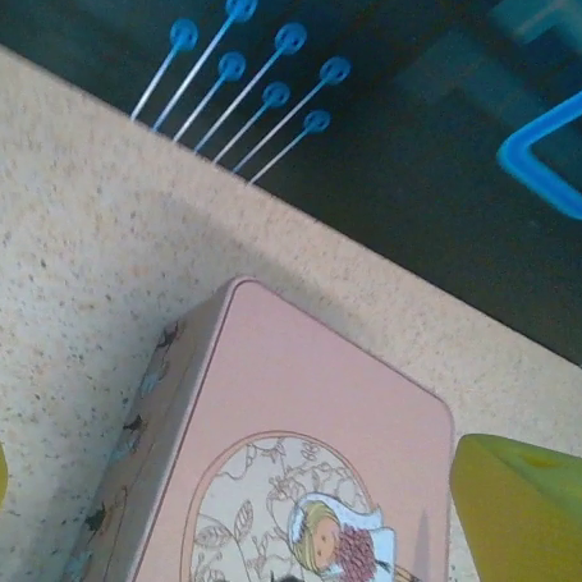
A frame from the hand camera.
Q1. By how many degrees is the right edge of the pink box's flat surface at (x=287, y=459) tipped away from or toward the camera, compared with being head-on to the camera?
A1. 38 deg away.

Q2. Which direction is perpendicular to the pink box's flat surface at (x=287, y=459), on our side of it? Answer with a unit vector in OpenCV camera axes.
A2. (0.62, -0.33, -0.71)

